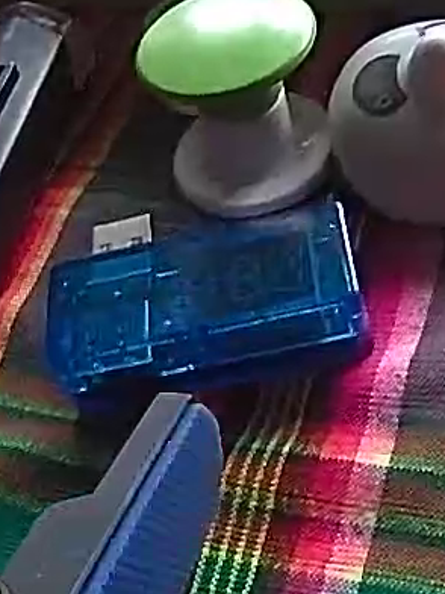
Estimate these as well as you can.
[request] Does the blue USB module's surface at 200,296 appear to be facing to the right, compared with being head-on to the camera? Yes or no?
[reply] No
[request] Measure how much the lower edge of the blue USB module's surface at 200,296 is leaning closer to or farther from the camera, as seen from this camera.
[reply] 32 degrees closer
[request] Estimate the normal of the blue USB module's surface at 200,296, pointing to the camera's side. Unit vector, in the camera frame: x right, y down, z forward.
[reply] x=-0.28, y=-0.51, z=-0.81
